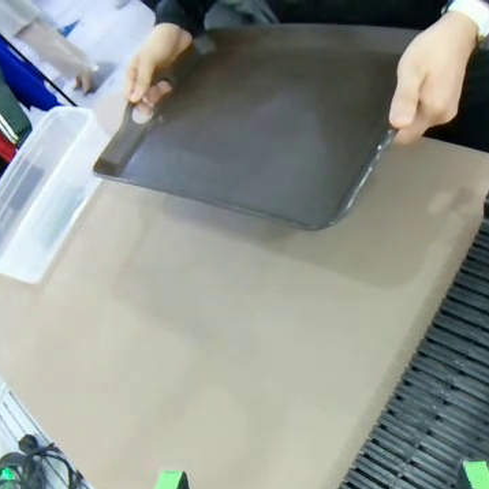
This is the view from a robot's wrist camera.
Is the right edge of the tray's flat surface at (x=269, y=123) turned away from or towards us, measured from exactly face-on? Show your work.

Normal (right, down, forward): x=-0.52, y=-0.42, z=-0.74
Result: towards

